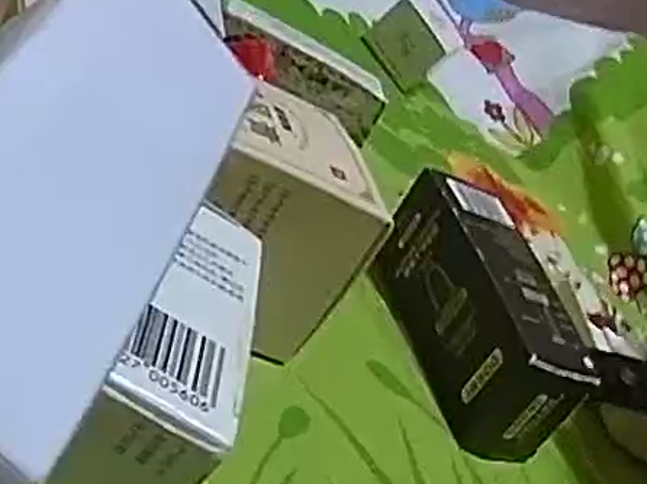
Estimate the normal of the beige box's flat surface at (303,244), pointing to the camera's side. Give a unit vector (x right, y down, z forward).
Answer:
[0.22, 0.58, -0.78]
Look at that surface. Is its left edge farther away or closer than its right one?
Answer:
Closer
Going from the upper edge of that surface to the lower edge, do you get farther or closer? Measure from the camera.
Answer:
Farther
